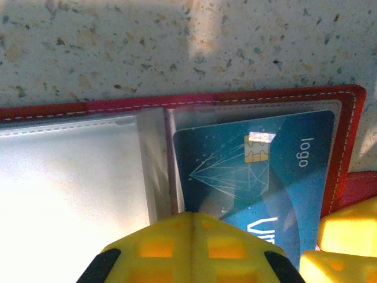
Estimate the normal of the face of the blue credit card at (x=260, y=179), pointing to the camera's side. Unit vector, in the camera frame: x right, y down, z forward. (0.11, 0.40, -0.91)
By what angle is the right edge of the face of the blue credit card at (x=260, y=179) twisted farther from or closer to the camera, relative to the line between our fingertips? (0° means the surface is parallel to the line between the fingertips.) Farther by 7°.
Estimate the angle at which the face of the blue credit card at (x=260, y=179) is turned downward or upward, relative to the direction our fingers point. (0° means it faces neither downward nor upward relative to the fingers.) Up by 3°.
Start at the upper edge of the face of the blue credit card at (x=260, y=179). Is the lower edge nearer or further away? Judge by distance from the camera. Further away.
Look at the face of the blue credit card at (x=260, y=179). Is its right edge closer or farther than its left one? Farther.
